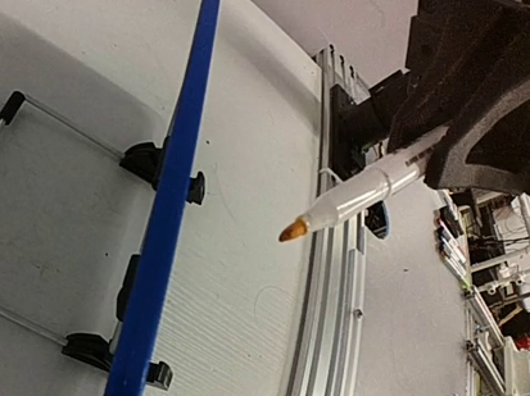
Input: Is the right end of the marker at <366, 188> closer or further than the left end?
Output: further
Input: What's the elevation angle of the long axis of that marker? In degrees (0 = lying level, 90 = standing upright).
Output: 27 degrees
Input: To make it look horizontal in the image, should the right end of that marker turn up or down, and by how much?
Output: turn it down by 32 degrees
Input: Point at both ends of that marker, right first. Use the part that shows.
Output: <450, 133> and <280, 241>
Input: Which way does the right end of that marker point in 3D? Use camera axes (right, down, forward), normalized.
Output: x=0.78, y=-0.41, z=0.47
